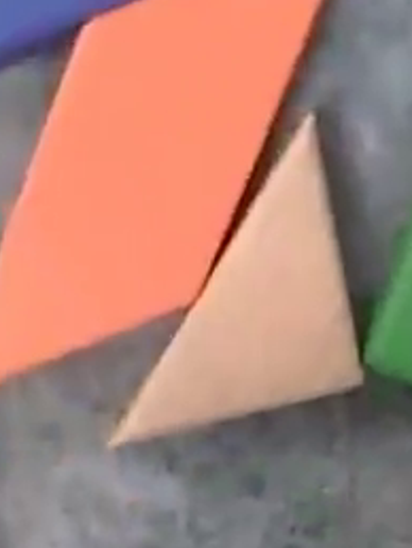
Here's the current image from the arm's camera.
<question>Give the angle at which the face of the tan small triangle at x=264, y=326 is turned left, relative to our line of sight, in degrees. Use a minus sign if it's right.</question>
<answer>-7</answer>
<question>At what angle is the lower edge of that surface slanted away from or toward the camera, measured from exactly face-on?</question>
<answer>4° away from the camera</answer>
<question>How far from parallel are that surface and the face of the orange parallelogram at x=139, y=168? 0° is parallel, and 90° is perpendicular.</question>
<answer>1°</answer>
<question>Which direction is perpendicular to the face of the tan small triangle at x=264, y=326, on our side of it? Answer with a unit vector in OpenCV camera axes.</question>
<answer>(0.06, 0.02, -1.00)</answer>
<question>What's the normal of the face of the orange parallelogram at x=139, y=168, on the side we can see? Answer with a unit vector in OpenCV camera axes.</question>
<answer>(0.05, 0.03, -1.00)</answer>
